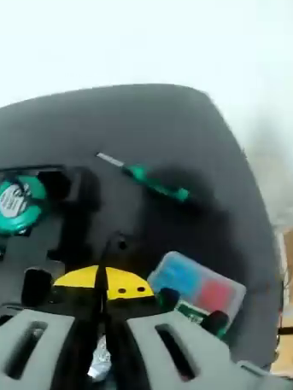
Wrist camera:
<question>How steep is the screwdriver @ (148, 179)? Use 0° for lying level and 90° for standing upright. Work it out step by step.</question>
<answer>Ends: right (198, 207); left (97, 153)
Axis, left to right (right, down, forward): (0.82, 0.47, -0.33)
Up: (0.05, -0.54, -0.84)
Result: 4 deg.</answer>
